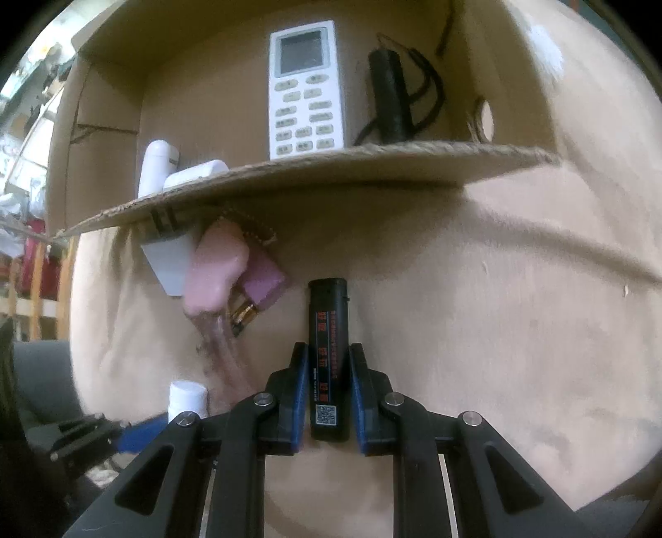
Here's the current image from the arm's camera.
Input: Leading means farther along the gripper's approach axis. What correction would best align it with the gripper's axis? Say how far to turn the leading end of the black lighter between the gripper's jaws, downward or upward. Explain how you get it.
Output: Ends: upper (326, 277); lower (330, 440)
Axis, lower to upper (right, down, forward): (-0.03, -0.95, 0.30)
Fingers: (-0.01, -0.19, 0.98)
Result: turn it 62° down
